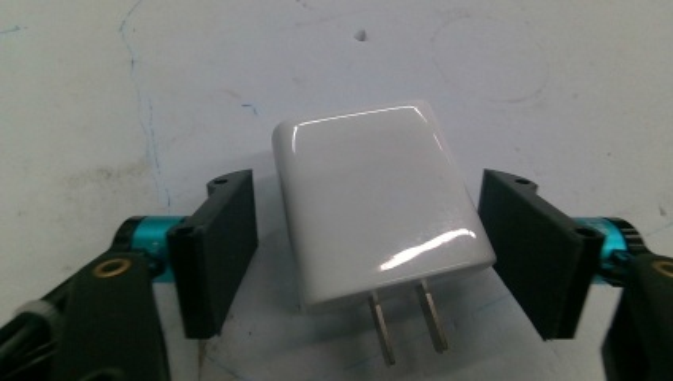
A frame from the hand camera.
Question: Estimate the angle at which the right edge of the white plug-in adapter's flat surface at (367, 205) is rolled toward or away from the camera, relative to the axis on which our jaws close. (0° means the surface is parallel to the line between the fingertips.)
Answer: away from the camera by 3 deg

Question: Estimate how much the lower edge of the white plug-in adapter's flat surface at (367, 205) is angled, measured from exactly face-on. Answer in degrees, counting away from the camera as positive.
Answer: -22

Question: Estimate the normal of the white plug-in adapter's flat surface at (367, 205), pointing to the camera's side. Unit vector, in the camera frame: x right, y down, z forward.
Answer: x=0.05, y=-0.41, z=-0.91

